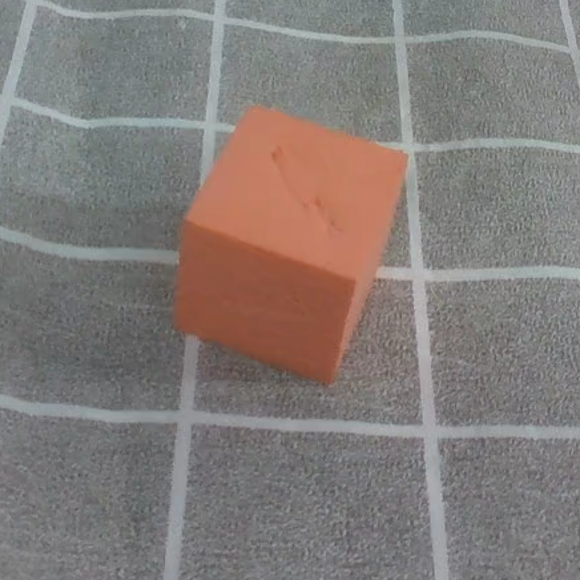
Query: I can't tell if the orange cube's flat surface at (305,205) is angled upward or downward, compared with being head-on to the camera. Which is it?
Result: upward
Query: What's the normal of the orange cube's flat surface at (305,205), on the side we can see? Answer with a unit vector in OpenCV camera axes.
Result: [0.11, -0.62, -0.78]
